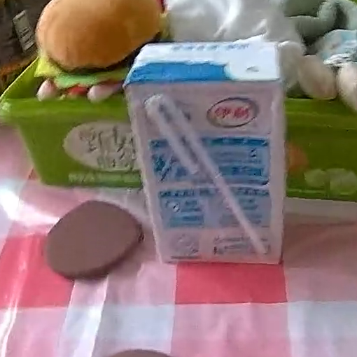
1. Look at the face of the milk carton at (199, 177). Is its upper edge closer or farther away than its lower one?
Closer
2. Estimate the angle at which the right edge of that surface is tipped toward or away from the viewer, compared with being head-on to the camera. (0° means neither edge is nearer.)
6° toward the viewer
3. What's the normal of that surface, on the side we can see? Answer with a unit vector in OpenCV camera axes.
x=-0.11, y=0.59, z=-0.80
